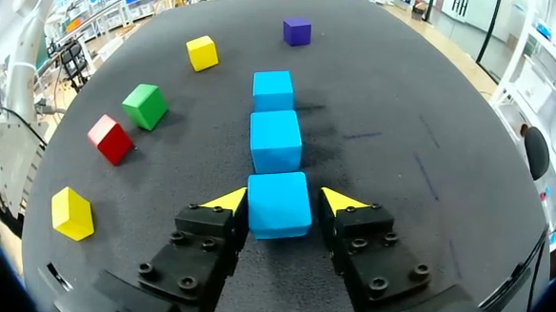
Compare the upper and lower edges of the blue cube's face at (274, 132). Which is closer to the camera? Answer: Lower.
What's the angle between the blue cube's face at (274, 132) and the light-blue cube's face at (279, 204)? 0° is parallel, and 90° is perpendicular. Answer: 1 degree.
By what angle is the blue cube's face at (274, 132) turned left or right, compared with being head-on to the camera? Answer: 4 degrees left.
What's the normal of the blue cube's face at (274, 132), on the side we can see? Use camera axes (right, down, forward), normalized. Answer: (-0.04, -0.53, -0.85)
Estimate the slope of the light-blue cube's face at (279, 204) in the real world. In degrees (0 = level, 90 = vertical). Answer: 1 degree.
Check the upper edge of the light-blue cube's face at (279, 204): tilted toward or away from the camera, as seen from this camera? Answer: Away.
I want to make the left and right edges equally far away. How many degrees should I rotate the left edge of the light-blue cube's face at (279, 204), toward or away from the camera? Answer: Turn it 3 degrees toward the camera.
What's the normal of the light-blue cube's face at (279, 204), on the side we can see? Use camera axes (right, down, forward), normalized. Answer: (-0.05, -0.53, -0.85)
